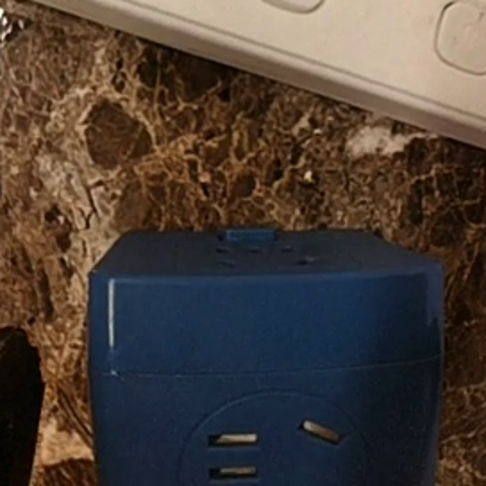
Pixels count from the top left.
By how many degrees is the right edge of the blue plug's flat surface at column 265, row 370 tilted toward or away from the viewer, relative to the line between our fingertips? 8° away.
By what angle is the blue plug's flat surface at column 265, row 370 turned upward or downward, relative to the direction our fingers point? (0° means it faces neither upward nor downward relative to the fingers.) 34° up.
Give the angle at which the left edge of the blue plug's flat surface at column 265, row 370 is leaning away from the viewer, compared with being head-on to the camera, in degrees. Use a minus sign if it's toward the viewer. -7
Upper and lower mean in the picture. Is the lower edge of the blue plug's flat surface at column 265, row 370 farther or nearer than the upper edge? Farther.
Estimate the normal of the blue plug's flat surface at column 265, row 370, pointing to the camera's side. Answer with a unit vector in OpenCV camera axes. [0.08, 0.14, -0.99]
